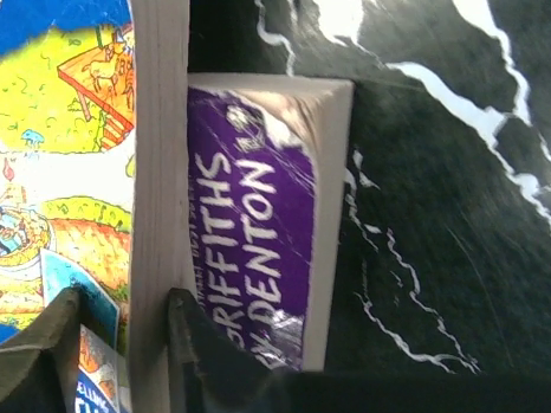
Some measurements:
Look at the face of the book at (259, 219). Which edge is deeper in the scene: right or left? The left edge.
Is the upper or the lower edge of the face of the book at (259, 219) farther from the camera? The lower edge.
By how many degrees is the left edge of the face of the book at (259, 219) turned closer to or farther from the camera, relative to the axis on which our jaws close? Farther from the camera by 30 degrees.
